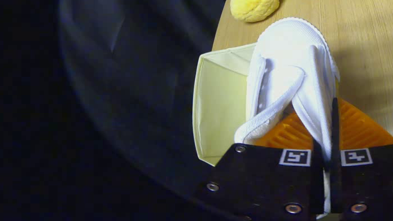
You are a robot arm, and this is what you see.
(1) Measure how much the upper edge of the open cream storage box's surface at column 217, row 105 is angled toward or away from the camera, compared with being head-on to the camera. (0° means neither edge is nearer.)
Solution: 2° toward the camera
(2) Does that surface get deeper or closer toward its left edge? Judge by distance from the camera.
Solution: closer
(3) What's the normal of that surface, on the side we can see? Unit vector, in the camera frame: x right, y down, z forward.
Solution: (0.52, 0.07, -0.85)
